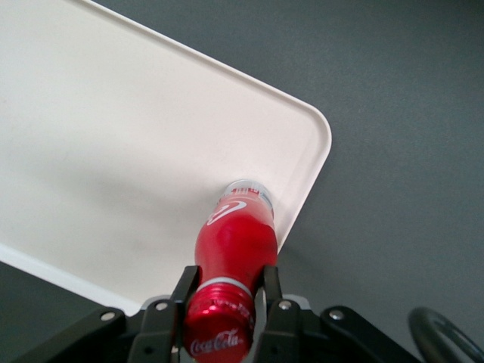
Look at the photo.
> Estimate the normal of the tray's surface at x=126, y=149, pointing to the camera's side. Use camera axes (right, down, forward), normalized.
(-0.02, 0.14, -0.99)
